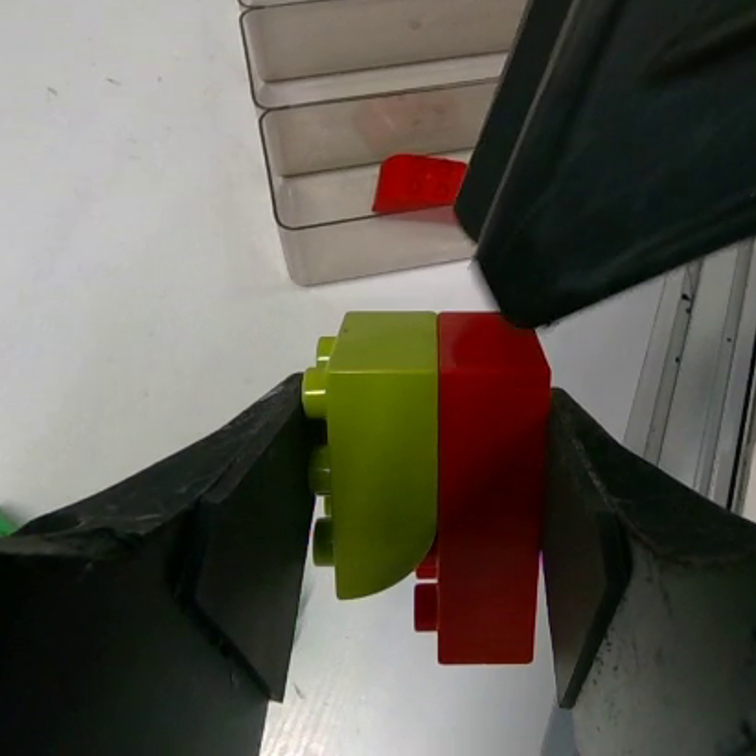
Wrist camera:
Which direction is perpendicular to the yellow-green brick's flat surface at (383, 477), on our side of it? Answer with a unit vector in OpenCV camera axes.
x=-0.04, y=0.31, z=-0.95
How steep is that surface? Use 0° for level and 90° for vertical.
40°
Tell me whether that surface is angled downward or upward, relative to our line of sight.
Down
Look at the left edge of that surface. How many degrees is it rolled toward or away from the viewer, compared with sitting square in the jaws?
4° toward
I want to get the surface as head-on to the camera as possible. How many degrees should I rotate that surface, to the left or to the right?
Turn it 2° right
